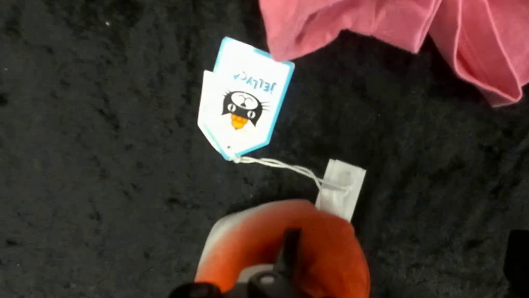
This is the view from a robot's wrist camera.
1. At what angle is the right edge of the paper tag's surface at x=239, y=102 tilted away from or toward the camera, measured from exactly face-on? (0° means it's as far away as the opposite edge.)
Toward by 6 degrees.
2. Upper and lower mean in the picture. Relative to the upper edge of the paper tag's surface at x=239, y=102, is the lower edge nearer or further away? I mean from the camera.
Further away.
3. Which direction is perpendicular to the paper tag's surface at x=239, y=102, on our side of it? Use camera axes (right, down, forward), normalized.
[-0.04, 0.32, -0.95]
